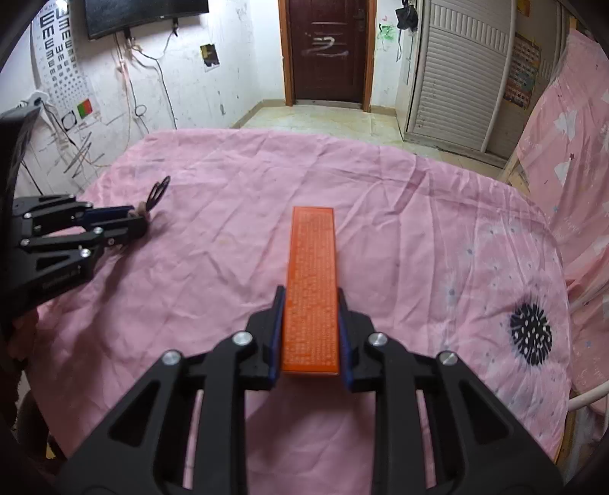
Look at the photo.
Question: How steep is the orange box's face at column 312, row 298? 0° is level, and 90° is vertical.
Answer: 2 deg

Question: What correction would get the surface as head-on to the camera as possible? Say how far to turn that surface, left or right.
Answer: 0 deg

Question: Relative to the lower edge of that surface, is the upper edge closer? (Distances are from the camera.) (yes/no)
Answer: no

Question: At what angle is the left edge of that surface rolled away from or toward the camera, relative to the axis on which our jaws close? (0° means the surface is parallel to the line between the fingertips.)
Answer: away from the camera by 1 deg

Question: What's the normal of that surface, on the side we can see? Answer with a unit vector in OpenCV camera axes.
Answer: [-0.02, -0.56, -0.83]

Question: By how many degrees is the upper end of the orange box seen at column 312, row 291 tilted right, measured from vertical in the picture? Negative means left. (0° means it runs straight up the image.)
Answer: 1

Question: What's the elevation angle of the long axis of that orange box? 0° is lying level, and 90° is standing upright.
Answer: 2 deg

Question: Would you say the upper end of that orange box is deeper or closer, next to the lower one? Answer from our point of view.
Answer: deeper

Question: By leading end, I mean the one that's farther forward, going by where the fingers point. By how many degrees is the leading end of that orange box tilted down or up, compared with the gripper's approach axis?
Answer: up by 39 deg

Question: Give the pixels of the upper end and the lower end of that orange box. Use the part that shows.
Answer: column 313, row 206 and column 310, row 374

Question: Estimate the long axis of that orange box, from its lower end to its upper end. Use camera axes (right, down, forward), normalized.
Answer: [0.03, -0.83, 0.56]

